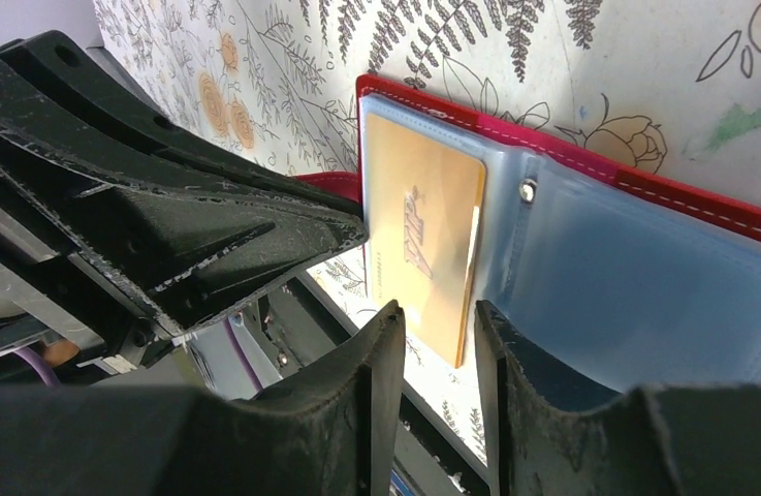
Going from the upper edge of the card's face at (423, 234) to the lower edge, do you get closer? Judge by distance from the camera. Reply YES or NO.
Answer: NO
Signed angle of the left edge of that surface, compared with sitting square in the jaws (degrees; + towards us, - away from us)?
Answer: -44
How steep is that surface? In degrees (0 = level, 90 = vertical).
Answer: 0 deg
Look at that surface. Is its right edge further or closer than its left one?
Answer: closer
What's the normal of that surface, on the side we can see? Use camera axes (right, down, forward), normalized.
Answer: x=-0.78, y=0.36, z=-0.51
